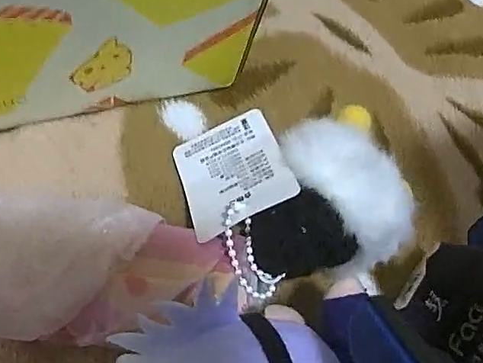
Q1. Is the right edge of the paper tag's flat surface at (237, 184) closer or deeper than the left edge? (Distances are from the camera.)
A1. Closer

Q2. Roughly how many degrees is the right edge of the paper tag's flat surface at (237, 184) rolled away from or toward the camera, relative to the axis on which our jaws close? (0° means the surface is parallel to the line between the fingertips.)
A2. 33° toward

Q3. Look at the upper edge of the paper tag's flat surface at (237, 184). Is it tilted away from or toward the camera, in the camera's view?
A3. Away

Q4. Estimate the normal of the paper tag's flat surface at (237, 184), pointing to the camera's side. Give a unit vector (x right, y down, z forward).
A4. (-0.41, -0.61, -0.67)

